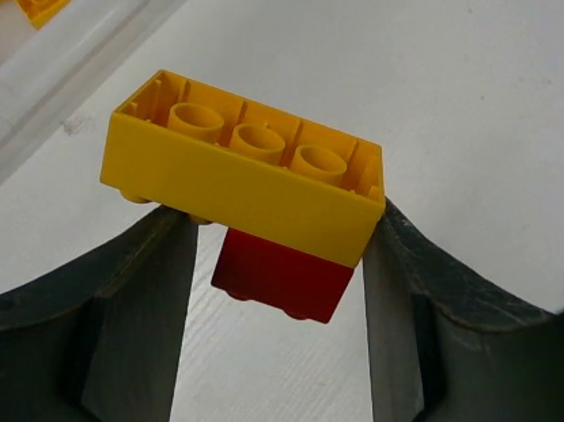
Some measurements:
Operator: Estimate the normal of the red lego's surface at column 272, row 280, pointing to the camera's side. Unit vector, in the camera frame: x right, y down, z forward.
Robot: [-0.17, 0.50, -0.85]
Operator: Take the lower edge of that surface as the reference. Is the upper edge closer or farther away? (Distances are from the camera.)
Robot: Closer
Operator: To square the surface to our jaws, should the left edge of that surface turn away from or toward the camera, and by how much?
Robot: Turn it 8 degrees toward the camera
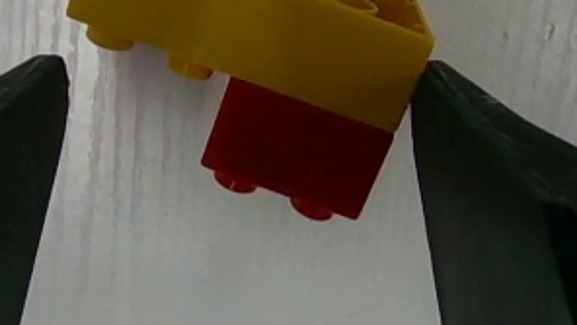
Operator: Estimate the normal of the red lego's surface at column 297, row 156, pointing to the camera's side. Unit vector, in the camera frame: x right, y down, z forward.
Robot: [-0.04, 0.49, -0.87]
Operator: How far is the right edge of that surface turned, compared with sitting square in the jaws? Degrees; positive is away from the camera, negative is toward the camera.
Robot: -4
